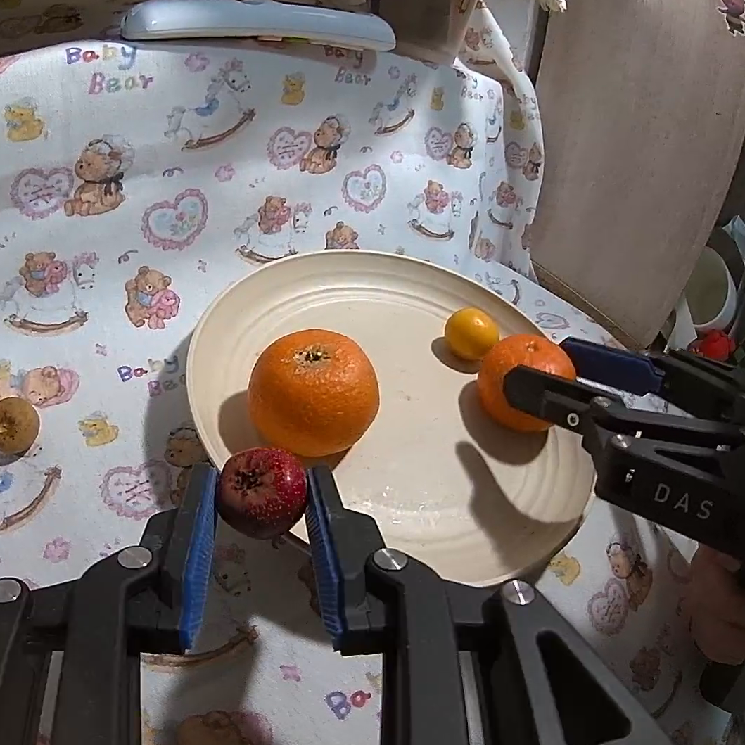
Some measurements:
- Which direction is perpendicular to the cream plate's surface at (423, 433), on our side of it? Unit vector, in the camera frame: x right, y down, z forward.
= x=0.27, y=-0.68, z=-0.69
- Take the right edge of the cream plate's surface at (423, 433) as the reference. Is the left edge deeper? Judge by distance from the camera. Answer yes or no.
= No.
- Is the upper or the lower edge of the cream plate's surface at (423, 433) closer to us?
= Lower.
